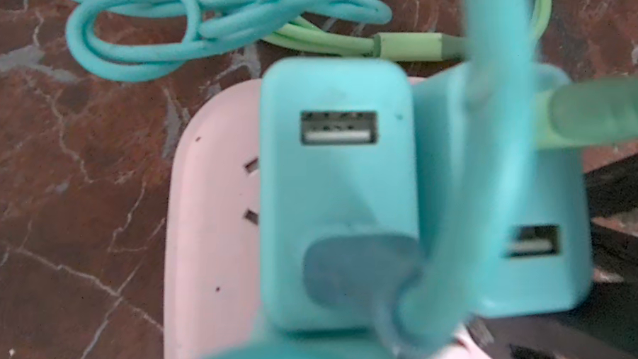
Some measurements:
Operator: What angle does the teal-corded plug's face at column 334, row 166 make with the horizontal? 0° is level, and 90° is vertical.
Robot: 4 degrees
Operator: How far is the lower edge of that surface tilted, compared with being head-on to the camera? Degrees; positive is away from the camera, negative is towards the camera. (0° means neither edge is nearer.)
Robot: -4
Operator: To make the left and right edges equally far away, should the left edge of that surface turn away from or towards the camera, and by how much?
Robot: turn it away from the camera by 8 degrees
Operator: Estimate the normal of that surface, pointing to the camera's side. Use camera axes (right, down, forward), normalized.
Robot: (0.11, -0.03, -0.99)
